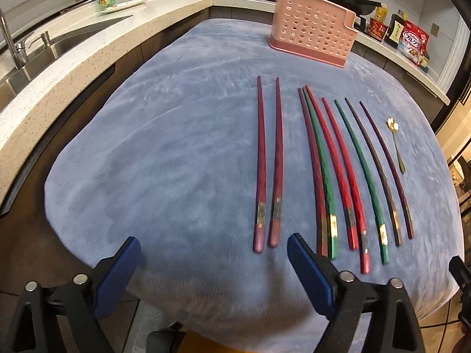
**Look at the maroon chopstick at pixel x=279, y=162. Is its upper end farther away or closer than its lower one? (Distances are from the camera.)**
farther away

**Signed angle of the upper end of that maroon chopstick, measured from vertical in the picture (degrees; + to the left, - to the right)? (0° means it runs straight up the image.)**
-1

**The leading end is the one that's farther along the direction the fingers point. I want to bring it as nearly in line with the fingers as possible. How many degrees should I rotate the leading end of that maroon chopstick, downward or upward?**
turn it down by 45 deg

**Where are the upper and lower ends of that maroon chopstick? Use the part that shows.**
x=276, y=77 and x=272, y=247

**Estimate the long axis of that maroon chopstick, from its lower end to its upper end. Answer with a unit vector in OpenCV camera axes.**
(0.15, -0.84, 0.53)

